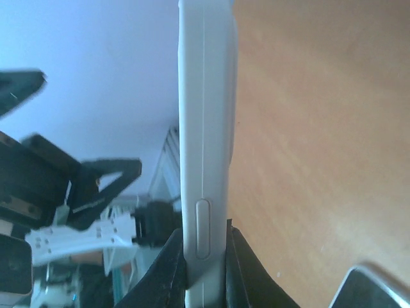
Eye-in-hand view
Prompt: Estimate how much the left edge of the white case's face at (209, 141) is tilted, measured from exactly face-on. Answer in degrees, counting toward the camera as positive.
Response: 5

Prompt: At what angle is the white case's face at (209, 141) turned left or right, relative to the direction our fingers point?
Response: Right by 4°

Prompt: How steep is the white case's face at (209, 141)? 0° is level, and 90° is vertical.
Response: 66°

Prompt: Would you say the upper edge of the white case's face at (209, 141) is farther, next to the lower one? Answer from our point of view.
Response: No

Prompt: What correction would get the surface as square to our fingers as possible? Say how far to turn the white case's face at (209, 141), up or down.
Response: Turn it down by 10°

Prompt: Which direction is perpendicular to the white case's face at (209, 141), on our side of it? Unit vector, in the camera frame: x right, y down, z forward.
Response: x=0.07, y=0.28, z=-0.96

